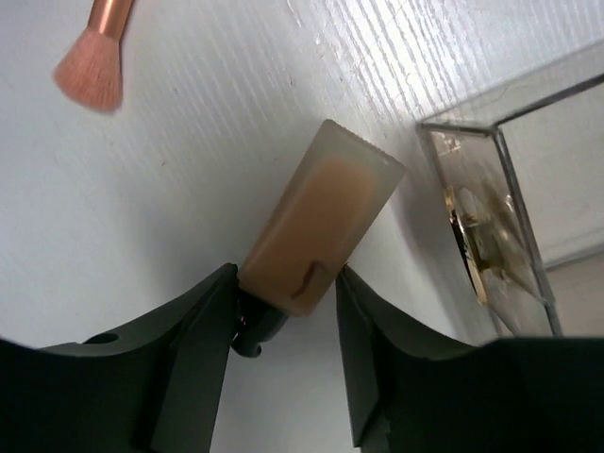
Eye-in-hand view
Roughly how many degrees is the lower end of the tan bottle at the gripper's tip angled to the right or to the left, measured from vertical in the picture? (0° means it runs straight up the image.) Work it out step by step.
Ends: lower (268, 305); upper (365, 141)
Result: To the left by 31 deg.

